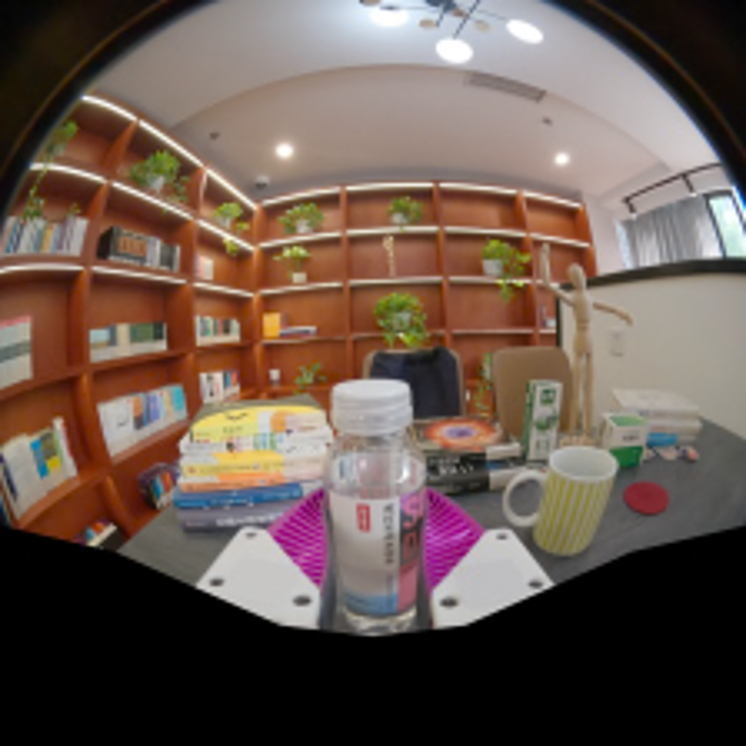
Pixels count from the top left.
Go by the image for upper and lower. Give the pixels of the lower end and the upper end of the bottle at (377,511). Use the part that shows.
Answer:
(376,634) and (378,381)
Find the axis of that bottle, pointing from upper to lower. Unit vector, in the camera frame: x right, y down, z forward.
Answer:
x=0.00, y=1.00, z=0.04
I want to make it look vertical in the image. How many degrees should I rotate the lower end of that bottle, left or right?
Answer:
0 degrees
